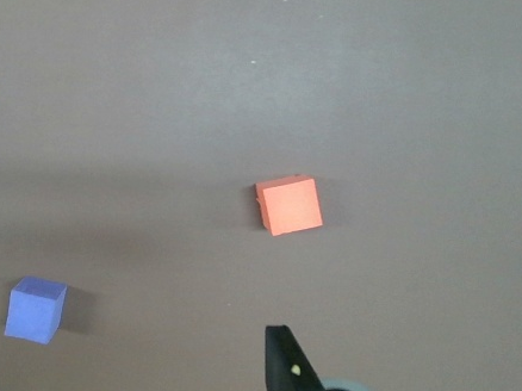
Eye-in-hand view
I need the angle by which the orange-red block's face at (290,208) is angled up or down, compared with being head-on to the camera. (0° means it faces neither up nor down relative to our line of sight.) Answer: Down by 10°
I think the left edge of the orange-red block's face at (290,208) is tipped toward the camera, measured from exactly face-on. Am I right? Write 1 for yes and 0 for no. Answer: 1
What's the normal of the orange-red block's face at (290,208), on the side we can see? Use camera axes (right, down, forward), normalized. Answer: [0.15, 0.15, -0.98]
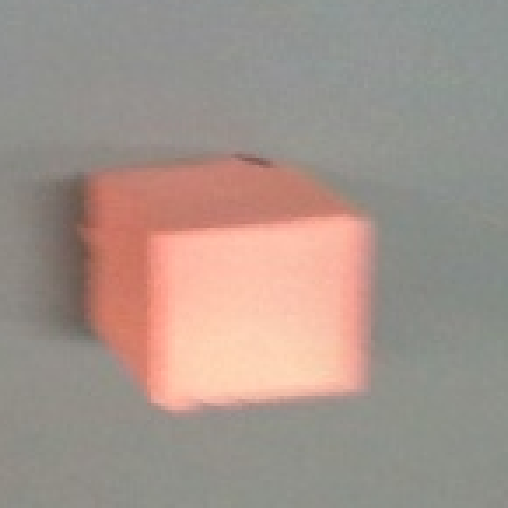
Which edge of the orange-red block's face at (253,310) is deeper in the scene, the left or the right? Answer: Right
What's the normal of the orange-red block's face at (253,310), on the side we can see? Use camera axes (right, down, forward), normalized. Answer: [0.40, 0.38, -0.84]
